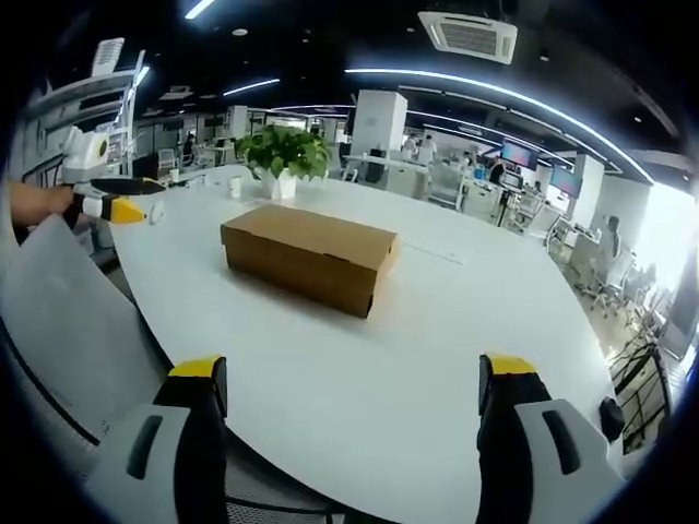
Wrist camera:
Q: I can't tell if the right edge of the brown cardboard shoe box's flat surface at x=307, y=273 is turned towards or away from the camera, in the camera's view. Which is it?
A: towards
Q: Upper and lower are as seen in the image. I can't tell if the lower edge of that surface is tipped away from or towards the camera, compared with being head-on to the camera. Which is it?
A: away
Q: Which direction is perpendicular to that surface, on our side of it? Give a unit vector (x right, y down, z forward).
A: [-0.35, 0.47, -0.81]
